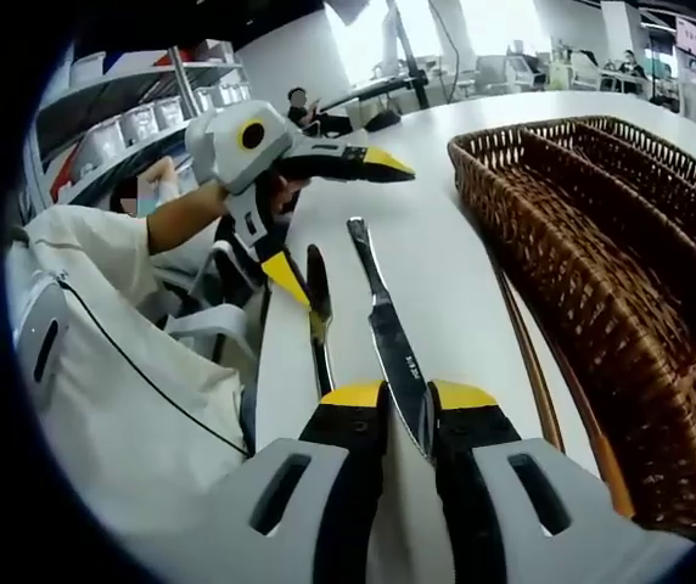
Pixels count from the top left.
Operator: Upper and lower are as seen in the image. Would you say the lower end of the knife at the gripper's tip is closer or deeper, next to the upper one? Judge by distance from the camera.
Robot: closer
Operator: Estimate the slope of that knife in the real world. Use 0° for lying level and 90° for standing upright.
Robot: 1°
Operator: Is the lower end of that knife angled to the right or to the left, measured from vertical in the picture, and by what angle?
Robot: right by 18°
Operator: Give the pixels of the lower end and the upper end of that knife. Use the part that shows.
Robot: <432, 458> and <356, 217>
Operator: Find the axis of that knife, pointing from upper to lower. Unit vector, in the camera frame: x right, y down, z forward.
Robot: x=0.11, y=0.67, z=-0.73
